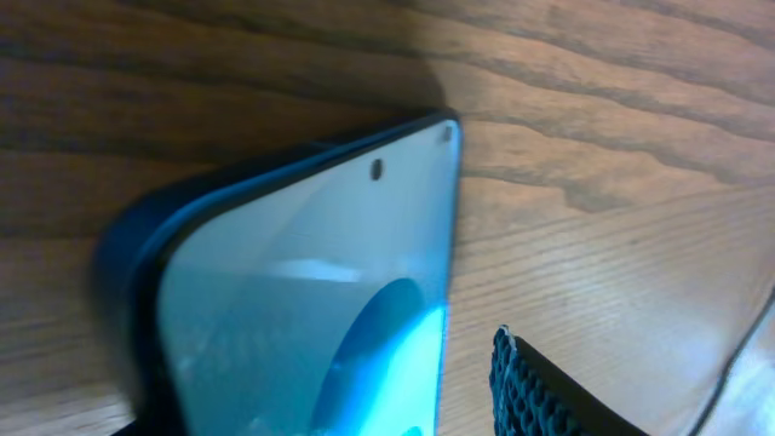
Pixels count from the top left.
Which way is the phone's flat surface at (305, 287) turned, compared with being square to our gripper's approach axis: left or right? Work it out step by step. Normal (right, down, forward): (0.59, 0.27, -0.76)
Fingers: (0.01, -0.44, 0.90)
Result: right
